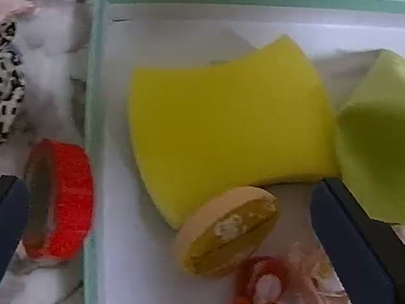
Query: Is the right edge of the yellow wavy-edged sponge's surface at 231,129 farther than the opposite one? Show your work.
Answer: Normal (right, down, forward): (0.14, -0.18, -0.97)
Result: yes
